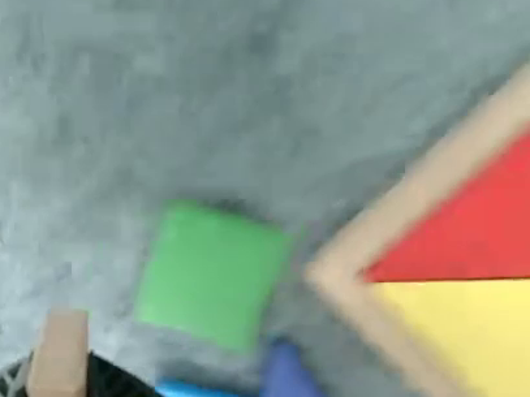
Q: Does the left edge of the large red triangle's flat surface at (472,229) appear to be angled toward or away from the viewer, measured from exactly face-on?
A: Toward
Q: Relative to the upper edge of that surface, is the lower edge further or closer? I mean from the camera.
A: Further
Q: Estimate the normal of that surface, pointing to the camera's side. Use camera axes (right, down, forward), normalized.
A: x=0.17, y=0.17, z=-0.97
